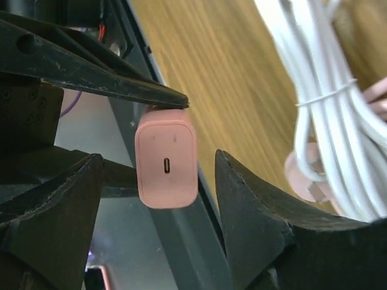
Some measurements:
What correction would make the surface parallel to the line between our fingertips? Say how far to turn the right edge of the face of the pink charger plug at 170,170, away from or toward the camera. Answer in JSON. {"turn": "none", "degrees": 0}
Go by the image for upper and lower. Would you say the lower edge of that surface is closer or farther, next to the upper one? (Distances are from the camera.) Farther.
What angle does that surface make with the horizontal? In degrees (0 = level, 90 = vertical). 53°.
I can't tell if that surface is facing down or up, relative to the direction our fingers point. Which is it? Up.
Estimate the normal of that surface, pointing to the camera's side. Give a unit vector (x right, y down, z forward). x=0.07, y=0.31, z=-0.95
